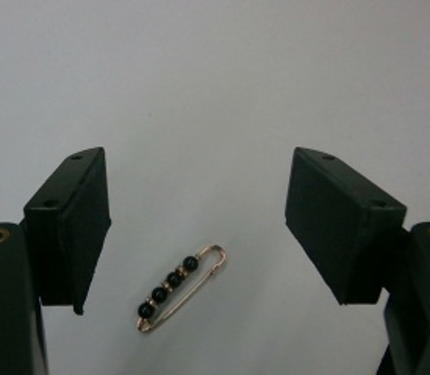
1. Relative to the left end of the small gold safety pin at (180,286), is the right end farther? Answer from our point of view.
yep
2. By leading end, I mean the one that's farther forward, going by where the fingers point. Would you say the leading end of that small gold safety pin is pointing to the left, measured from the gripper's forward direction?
nope
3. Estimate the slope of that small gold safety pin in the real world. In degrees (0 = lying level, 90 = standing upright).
3°
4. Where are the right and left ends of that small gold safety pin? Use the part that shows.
(221,247) and (136,326)
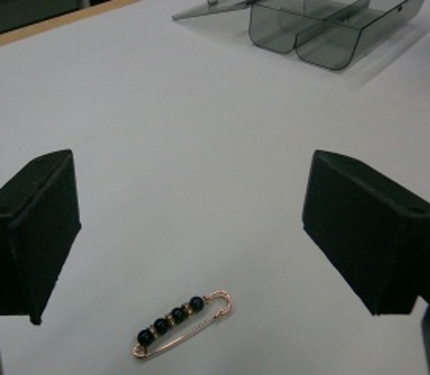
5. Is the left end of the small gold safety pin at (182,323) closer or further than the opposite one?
closer
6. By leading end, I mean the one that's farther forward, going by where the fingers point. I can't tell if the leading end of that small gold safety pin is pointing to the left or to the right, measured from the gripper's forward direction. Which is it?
to the right
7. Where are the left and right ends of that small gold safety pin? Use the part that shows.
(132,351) and (230,295)
